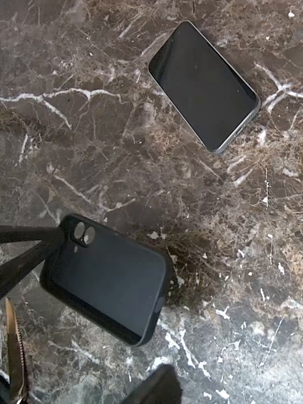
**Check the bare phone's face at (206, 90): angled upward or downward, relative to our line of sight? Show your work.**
Normal (right, down, forward): (-0.71, -0.18, -0.68)
Result: upward

